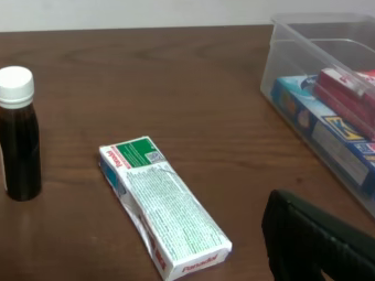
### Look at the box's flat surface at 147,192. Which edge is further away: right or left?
right

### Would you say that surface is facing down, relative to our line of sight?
no

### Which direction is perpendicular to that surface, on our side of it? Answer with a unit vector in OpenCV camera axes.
x=0.19, y=-0.76, z=-0.62

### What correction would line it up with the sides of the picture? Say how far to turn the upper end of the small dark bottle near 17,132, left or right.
turn it right by 6°

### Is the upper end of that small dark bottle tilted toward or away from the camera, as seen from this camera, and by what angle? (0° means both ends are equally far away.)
toward by 34°

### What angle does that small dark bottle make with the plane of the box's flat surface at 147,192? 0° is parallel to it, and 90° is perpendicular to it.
84°

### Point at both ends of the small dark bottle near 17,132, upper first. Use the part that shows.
10,66 and 24,200

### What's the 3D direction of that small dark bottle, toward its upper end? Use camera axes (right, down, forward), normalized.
x=0.13, y=-0.82, z=-0.55

